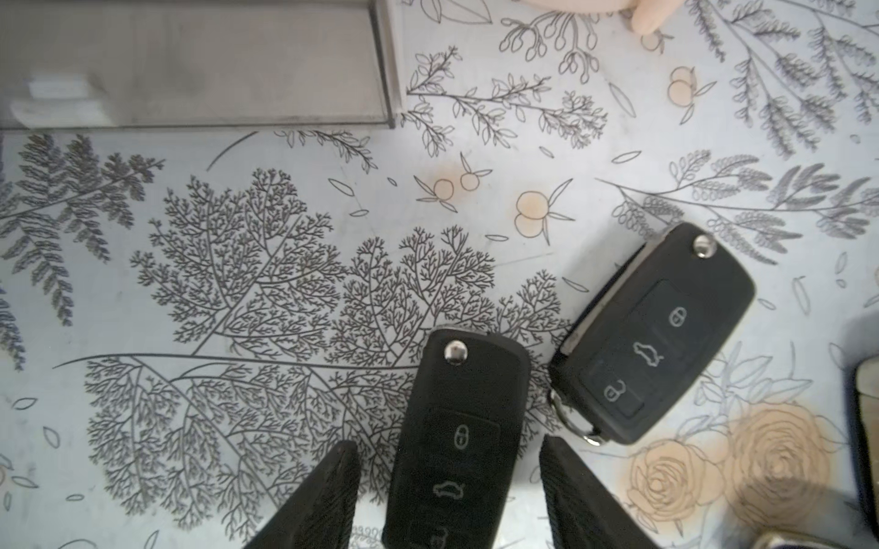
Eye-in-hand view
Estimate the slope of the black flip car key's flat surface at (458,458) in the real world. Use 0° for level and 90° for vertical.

2 degrees.

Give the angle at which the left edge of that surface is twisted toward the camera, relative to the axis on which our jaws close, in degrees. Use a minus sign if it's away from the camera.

4

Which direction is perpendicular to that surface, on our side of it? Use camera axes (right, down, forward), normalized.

(0.06, -0.06, -1.00)

